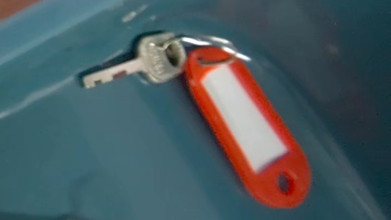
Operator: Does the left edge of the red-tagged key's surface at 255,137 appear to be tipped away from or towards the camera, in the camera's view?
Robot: towards
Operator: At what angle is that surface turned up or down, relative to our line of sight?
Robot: up by 1°
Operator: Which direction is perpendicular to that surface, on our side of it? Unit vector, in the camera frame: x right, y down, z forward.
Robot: x=0.60, y=-0.05, z=-0.80
